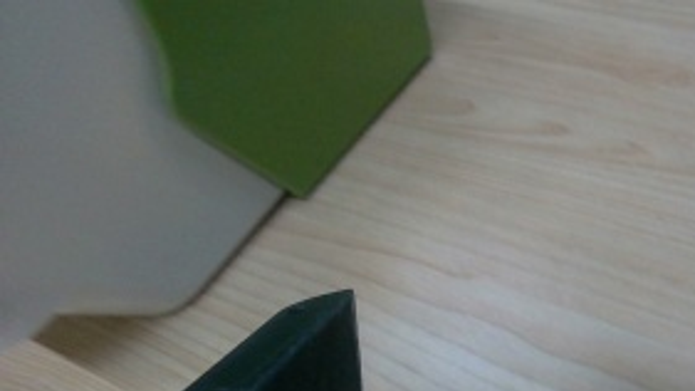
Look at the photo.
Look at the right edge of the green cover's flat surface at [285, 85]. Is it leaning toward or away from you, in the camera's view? Away.
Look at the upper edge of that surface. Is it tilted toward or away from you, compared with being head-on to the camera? Toward.
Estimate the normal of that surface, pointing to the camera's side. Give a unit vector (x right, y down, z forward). [0.79, 0.22, -0.57]
